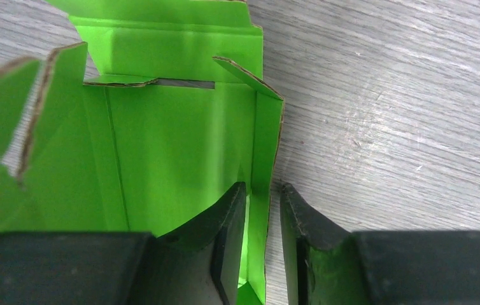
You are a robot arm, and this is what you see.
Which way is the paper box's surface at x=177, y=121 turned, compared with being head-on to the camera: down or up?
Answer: down
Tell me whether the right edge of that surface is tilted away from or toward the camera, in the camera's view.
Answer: toward
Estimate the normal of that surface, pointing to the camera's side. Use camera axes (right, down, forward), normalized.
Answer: (-0.10, 0.35, -0.93)
